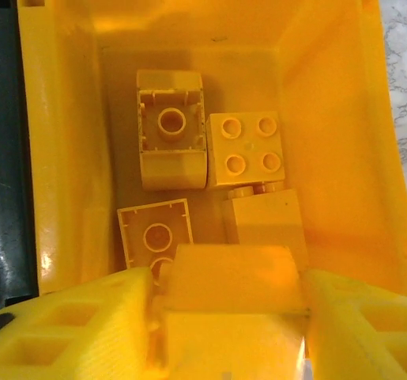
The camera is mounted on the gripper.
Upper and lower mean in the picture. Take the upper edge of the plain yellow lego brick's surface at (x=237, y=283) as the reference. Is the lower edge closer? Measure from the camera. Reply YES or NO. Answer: YES
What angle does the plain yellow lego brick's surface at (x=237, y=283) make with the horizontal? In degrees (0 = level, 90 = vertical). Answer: 59°
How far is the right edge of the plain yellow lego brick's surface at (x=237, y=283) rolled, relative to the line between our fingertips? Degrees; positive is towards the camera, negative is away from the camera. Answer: -4
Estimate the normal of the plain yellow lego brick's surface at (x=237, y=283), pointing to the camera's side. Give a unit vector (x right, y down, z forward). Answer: x=0.04, y=-0.89, z=-0.45
